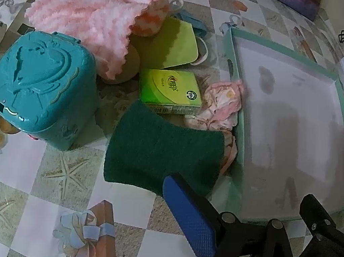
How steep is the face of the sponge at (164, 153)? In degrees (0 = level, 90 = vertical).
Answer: 18 deg
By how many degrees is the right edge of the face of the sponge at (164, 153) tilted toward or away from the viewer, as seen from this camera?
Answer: Away from the viewer by 1 deg
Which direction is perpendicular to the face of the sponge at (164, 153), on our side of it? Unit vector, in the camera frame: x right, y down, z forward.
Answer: (0.06, -0.07, -1.00)
